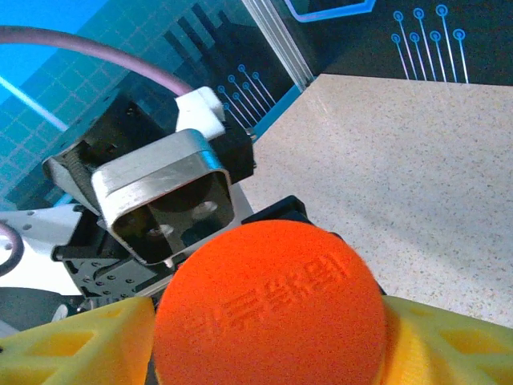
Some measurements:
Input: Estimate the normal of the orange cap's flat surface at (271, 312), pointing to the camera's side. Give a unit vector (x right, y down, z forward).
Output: (-0.07, -0.57, -0.82)
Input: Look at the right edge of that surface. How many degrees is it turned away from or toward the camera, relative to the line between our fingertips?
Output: toward by 3°
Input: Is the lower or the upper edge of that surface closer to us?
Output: lower
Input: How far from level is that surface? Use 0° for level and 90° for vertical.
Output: 32°
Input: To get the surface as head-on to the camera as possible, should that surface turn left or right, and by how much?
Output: turn it right by 2°
